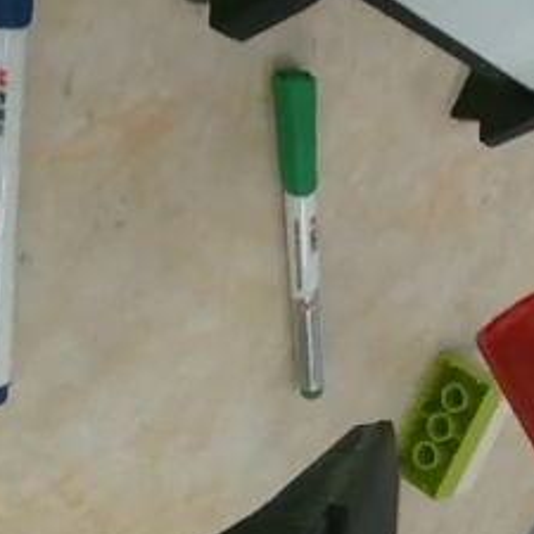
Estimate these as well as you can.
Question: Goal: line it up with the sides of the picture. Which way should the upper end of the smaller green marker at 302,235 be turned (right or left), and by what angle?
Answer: turn it 3 degrees right

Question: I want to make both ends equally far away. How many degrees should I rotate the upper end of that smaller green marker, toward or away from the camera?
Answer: turn it 43 degrees away from the camera

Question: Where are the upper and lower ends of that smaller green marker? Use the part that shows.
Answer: 293,69 and 312,397

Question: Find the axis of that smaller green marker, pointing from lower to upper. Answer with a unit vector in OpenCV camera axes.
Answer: (-0.06, -0.73, -0.68)

